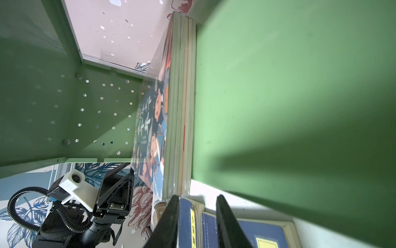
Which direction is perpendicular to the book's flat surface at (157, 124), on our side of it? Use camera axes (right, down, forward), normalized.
x=-0.86, y=-0.09, z=-0.50
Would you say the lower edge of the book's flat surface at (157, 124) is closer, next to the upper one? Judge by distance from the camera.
Yes
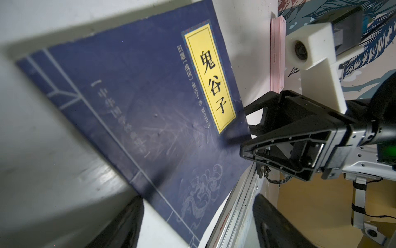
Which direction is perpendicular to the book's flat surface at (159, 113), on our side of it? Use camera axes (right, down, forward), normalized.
x=0.73, y=0.14, z=-0.67
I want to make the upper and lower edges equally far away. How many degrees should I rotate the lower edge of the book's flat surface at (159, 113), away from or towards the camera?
Turn it 6° towards the camera
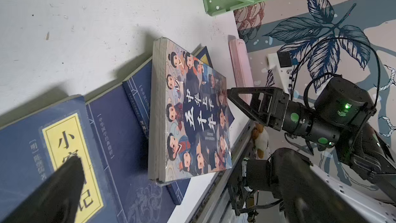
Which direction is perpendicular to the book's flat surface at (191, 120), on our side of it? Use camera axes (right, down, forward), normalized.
x=0.89, y=-0.09, z=-0.44
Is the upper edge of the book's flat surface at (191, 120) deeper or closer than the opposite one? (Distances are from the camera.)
Deeper
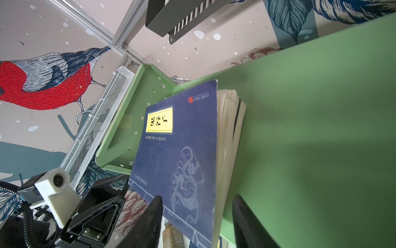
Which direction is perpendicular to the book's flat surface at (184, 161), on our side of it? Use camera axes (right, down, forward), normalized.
x=-0.74, y=-0.20, z=-0.64
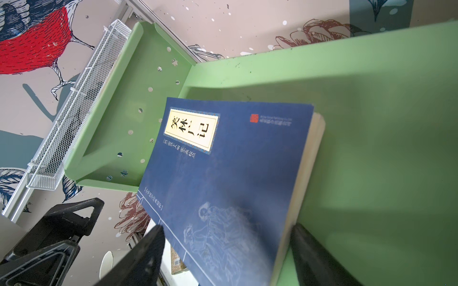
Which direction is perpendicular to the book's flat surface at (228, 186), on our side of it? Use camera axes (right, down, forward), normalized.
x=-0.65, y=-0.22, z=-0.73
